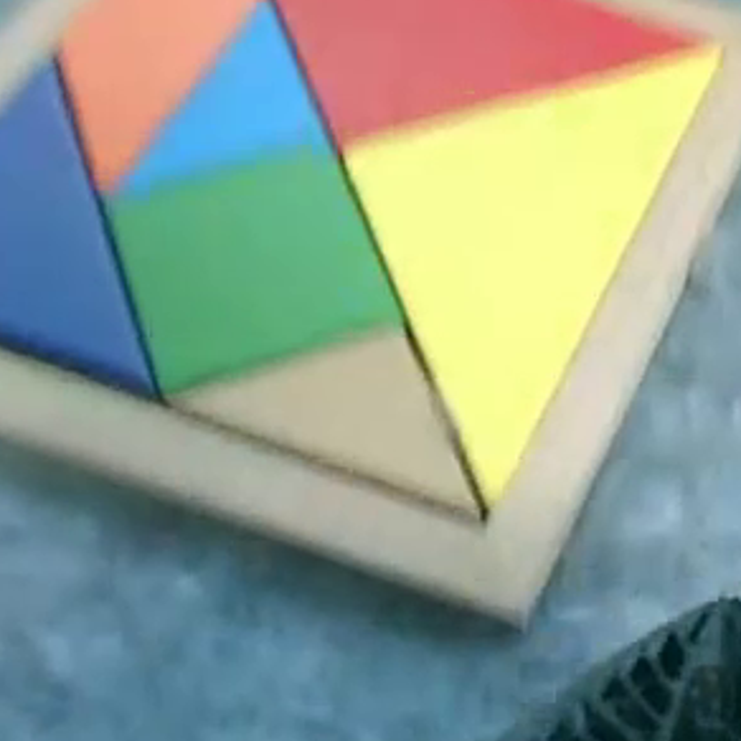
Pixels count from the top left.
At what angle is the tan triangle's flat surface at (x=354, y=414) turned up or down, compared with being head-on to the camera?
Up by 22°
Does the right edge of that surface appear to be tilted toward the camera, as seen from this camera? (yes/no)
Yes
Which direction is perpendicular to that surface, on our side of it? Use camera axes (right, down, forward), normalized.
(-0.16, -0.40, -0.90)
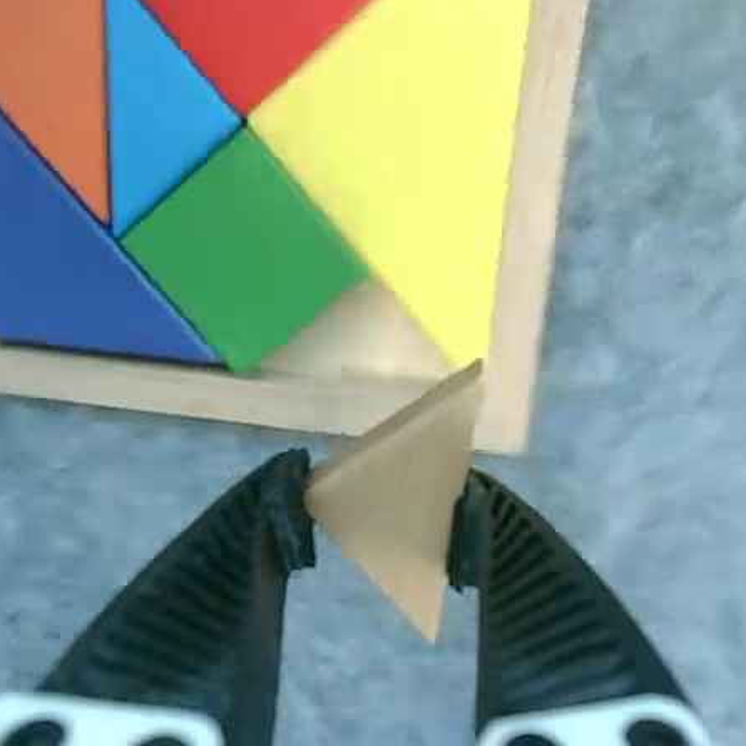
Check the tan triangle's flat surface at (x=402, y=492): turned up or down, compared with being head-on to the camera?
Down
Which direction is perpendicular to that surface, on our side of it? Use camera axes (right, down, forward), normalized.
(-0.15, 0.32, -0.94)
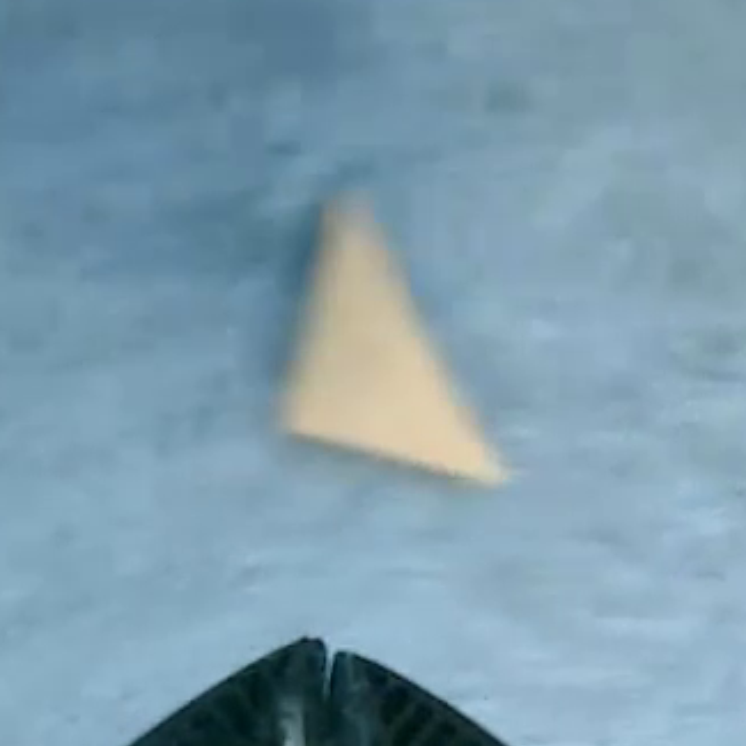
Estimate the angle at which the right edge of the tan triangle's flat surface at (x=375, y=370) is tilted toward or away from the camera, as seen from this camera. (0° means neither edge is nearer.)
Toward the camera by 4°
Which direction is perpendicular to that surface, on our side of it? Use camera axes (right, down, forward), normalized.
(-0.06, 0.29, -0.95)
